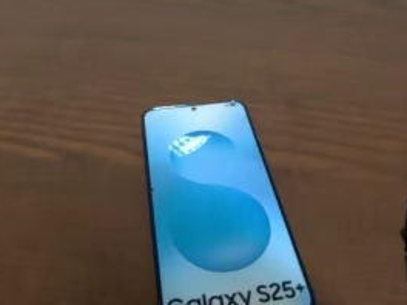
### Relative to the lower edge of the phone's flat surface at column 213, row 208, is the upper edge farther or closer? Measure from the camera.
Farther

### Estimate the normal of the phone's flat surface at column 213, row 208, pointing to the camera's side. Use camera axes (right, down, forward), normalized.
x=0.02, y=-0.69, z=-0.72

